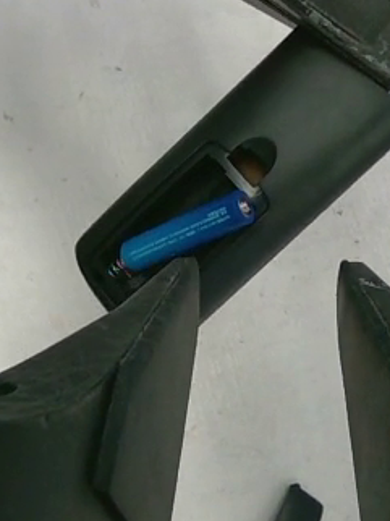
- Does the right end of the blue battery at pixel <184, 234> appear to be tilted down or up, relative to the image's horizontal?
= up
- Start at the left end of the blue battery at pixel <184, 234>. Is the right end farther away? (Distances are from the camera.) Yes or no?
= no
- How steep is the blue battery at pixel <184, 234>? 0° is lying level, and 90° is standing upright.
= 31°
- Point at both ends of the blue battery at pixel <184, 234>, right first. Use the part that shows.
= <252, 204> and <113, 264>
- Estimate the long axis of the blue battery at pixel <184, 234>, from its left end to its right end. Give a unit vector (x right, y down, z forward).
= (0.88, -0.37, -0.31)
